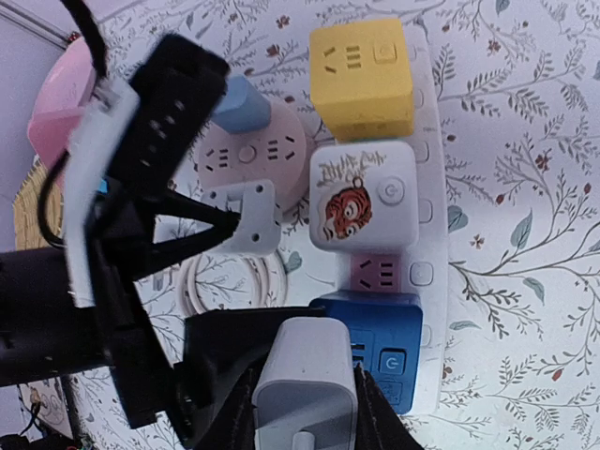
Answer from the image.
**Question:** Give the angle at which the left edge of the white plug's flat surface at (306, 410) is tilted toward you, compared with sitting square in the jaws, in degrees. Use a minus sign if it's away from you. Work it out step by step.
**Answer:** Normal (right, down, forward): (-0.06, 0.08, -1.00)
Line between the fingertips: (1.00, -0.02, -0.01)
Result: -3

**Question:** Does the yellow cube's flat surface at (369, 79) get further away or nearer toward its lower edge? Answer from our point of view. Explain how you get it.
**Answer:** Normal (right, down, forward): (-0.34, -0.11, -0.93)
Result: nearer

